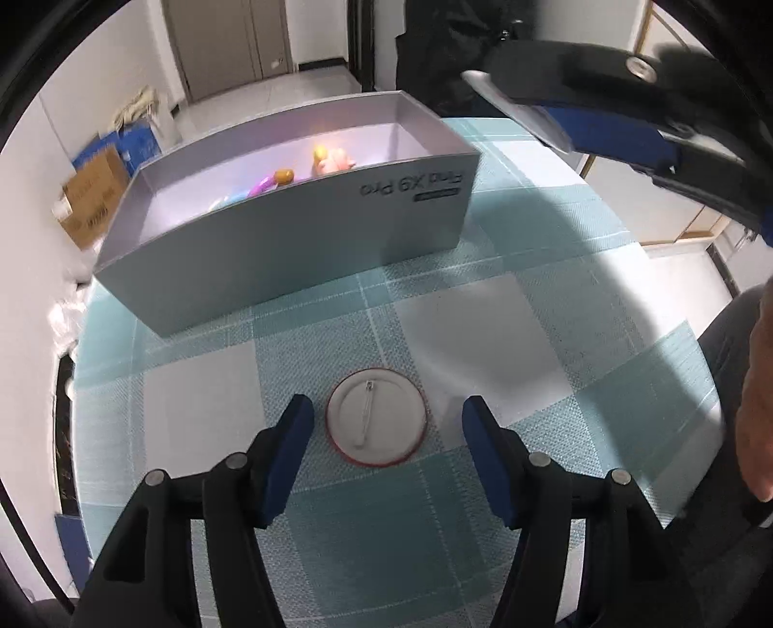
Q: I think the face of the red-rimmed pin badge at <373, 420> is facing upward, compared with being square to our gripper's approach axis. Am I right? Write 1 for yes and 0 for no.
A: 1
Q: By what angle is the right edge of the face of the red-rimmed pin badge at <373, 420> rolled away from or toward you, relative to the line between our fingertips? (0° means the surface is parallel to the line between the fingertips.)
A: away by 4 deg
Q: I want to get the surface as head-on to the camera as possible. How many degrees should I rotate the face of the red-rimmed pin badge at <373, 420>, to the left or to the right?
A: turn it left by 2 deg
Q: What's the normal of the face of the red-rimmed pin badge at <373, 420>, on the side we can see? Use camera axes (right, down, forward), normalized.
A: [0.08, -0.47, -0.88]
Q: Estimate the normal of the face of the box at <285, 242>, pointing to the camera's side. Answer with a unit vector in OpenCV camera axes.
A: [0.34, 0.82, -0.47]
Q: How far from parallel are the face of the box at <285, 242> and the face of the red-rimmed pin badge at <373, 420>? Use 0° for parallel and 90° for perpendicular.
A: 87 deg
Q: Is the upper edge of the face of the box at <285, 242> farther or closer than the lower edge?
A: closer
